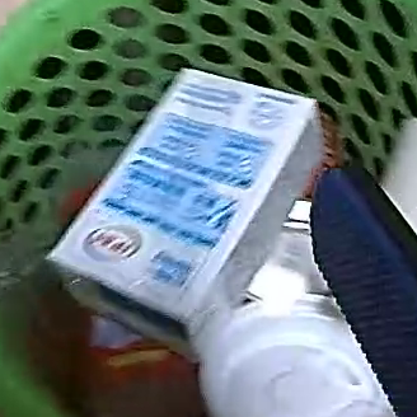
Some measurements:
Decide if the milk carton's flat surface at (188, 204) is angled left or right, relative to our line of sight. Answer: Left
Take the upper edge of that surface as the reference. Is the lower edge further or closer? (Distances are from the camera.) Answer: Closer
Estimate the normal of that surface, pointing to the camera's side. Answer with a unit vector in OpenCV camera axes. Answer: x=-0.18, y=-0.50, z=-0.85
